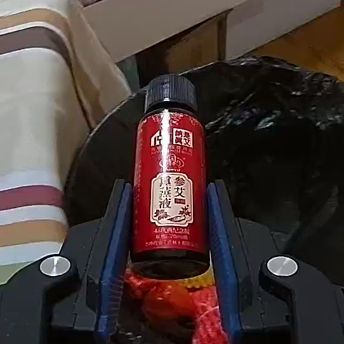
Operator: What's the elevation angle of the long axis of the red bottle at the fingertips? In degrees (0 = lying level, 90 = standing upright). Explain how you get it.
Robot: Ends: lower (169, 279); upper (170, 74)
Axis, upper to lower (right, down, forward): x=0.00, y=0.86, z=-0.50
Up: x=-0.05, y=-0.58, z=-0.81
Result: 5 degrees.
